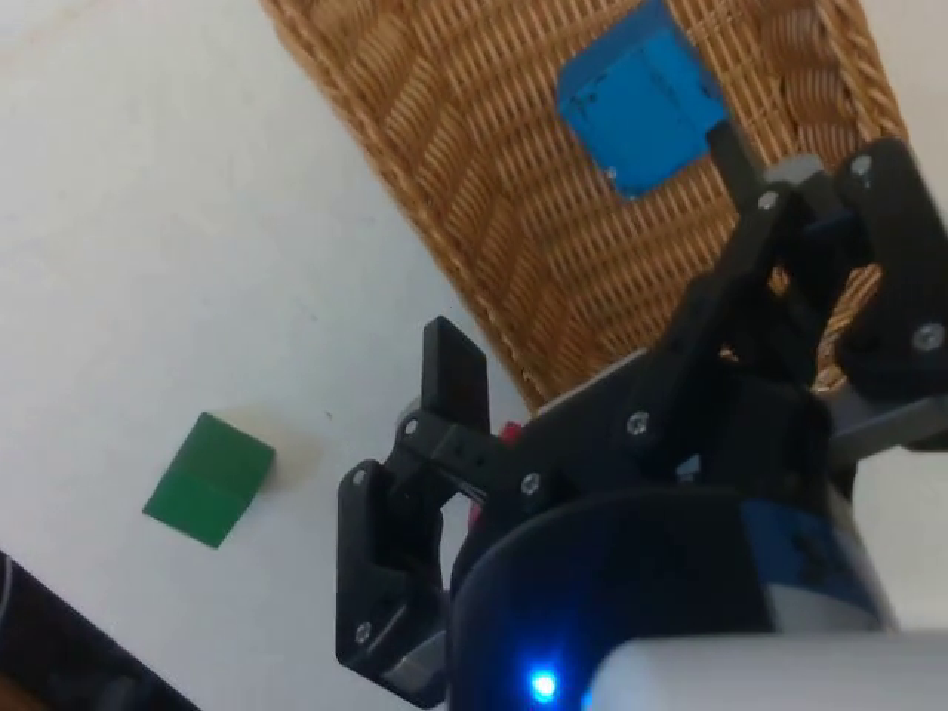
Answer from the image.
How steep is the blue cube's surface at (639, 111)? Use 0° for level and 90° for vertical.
2°
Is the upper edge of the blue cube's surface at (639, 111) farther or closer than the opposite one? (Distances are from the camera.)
closer
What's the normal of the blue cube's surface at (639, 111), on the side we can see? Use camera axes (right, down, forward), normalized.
[-0.16, 0.58, -0.80]
